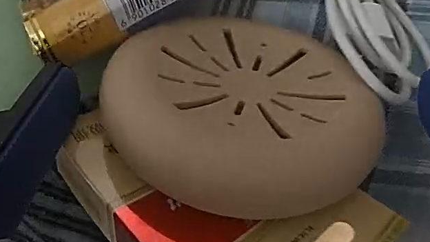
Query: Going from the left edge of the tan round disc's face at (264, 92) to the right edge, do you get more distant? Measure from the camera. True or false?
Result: true
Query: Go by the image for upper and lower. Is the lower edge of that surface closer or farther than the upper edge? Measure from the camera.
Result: closer
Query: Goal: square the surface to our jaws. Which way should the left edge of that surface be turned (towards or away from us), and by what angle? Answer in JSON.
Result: {"turn": "away", "degrees": 9}
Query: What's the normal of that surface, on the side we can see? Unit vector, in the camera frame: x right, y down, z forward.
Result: [0.12, -0.69, -0.72]
